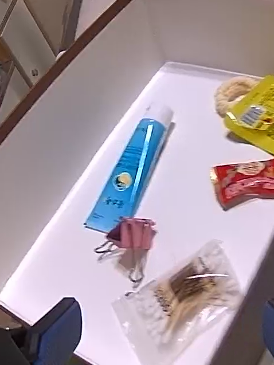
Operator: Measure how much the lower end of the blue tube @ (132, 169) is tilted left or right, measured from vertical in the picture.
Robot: 25° left.
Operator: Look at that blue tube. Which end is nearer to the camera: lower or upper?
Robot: Lower.
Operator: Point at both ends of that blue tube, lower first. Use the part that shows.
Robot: (102, 234) and (163, 104)
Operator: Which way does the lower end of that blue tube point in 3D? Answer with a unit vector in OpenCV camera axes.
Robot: [-0.41, 0.89, -0.23]
